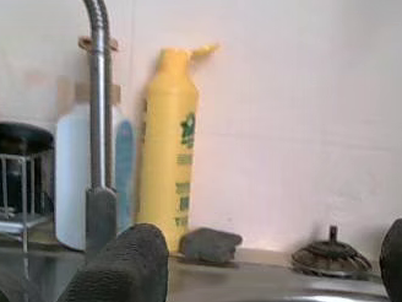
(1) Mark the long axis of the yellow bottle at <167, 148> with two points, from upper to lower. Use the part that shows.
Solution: <174, 42> and <161, 250>
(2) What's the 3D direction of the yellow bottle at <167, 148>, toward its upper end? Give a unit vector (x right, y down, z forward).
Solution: x=0.07, y=-1.00, z=-0.03
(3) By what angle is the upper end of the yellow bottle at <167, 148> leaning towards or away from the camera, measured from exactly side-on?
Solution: 2° towards
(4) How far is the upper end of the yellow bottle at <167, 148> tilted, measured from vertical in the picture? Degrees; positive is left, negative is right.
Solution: -3
